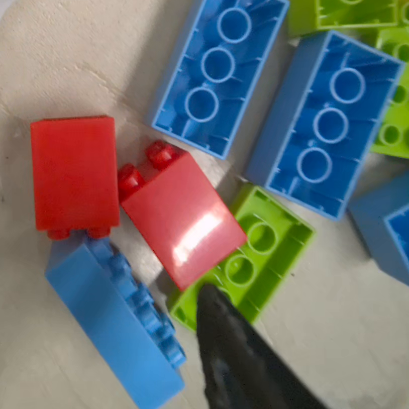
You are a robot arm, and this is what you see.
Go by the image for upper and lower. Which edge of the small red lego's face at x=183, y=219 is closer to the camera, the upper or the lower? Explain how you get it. Normal (right, down, forward): (0.22, 0.27, -0.94)
Result: The upper edge.
